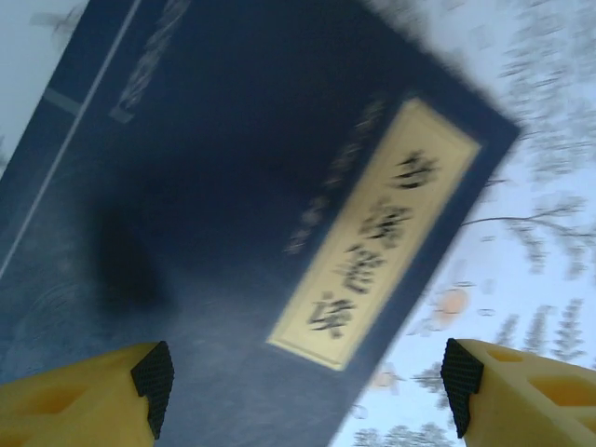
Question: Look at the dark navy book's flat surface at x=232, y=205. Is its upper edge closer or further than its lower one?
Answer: Closer.

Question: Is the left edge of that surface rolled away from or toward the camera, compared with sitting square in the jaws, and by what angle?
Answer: 14° toward the camera.

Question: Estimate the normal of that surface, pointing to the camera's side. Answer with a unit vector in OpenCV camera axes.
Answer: x=0.22, y=0.24, z=-0.95

